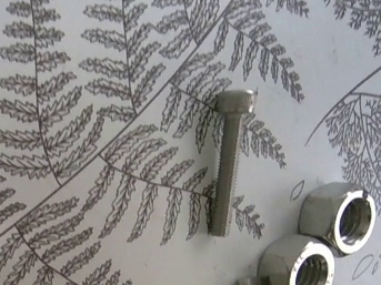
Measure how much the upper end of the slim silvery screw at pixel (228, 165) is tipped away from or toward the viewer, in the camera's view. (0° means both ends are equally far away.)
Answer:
4° toward the viewer
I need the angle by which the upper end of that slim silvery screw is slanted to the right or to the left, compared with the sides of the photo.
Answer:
7° to the right
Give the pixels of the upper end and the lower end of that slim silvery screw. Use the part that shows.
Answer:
(236, 90) and (219, 236)
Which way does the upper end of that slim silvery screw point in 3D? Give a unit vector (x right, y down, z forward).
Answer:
(0.06, -1.00, -0.02)
